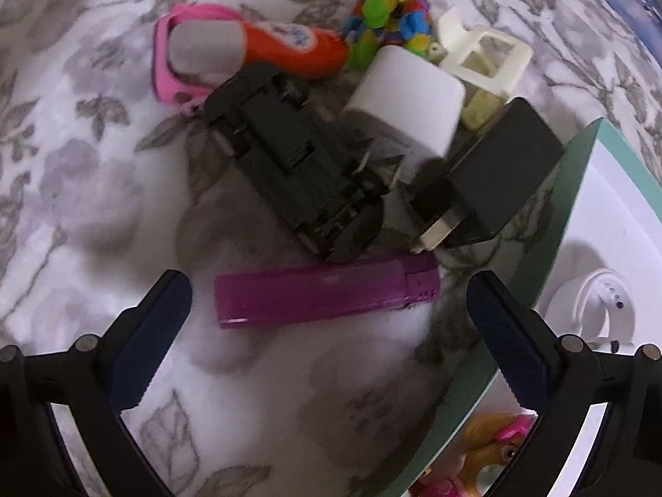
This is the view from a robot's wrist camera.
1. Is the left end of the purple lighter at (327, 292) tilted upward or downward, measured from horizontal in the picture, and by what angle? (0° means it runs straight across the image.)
8 degrees downward.
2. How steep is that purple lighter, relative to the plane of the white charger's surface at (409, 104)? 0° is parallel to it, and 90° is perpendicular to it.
4 degrees.
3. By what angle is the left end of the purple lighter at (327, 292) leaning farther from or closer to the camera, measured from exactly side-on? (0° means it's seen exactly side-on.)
6 degrees closer to the camera.
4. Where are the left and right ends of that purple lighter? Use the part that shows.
(215, 303) and (438, 272)
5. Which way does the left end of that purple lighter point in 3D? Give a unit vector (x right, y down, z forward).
(-0.98, 0.13, -0.12)
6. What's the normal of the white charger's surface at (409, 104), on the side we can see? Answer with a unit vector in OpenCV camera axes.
(0.17, -0.19, -0.97)
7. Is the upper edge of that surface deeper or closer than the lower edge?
Deeper.
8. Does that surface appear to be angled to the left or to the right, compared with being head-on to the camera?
To the right.
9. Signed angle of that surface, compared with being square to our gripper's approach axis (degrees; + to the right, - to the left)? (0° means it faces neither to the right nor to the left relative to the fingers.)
11
